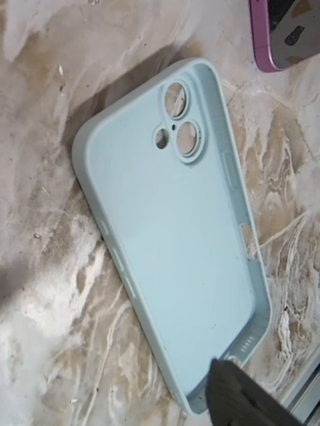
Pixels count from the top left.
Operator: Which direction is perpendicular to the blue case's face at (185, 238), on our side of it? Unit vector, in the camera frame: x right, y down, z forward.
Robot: (0.73, 0.18, -0.66)
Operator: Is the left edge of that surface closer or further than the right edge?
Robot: Closer.
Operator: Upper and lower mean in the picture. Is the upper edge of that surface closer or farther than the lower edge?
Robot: Closer.
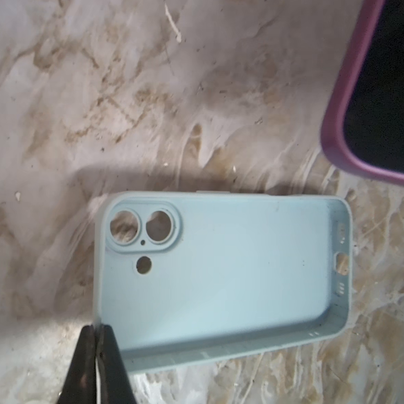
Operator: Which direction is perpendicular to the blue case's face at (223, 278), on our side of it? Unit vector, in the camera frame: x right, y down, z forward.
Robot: (0.62, 0.04, -0.78)
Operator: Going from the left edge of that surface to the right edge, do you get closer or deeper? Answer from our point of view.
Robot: Deeper.
